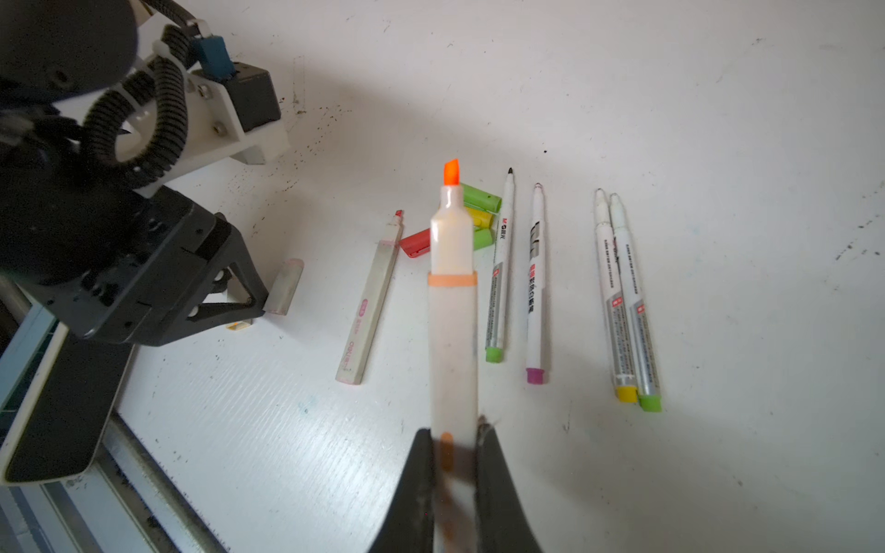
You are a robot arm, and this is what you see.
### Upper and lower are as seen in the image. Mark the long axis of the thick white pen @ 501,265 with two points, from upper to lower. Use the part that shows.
510,167 and 492,362

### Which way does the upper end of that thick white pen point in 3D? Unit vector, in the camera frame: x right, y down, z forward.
[0.16, -0.93, 0.33]

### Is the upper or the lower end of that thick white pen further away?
Upper.

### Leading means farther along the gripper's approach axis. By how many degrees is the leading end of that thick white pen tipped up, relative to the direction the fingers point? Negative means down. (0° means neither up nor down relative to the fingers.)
42

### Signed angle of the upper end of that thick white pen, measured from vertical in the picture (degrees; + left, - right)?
-5

